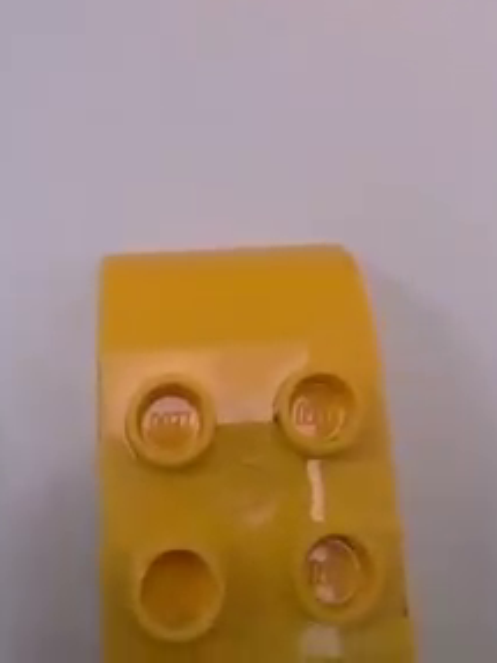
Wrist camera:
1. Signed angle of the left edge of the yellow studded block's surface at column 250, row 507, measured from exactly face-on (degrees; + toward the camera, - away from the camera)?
5
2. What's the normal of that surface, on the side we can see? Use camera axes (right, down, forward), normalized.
(0.08, -0.17, -0.98)
